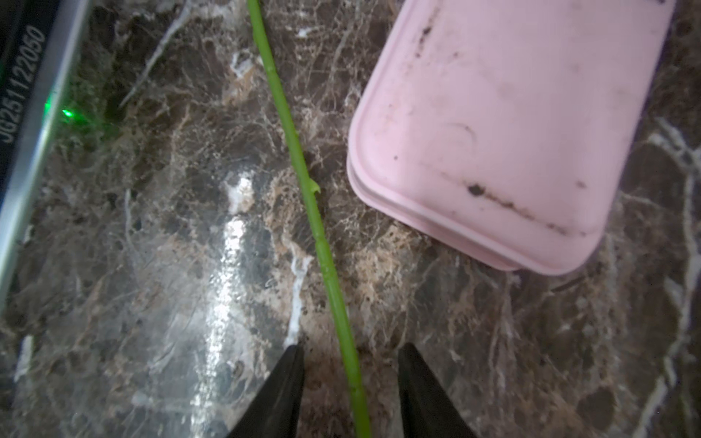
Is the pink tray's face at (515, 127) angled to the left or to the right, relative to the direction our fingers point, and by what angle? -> To the right by 3°
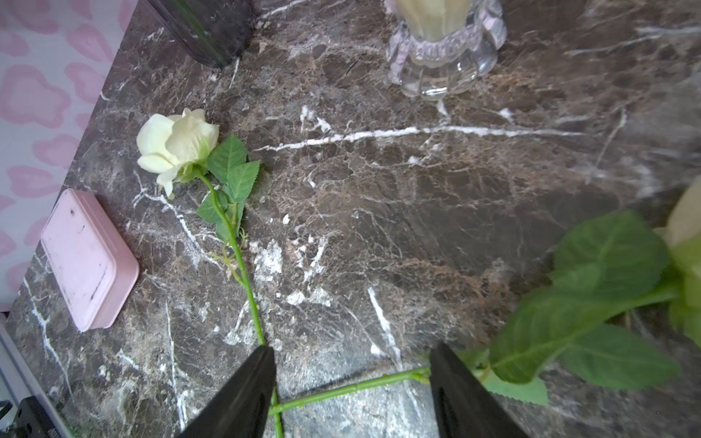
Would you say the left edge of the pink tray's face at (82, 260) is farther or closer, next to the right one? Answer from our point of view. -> Farther
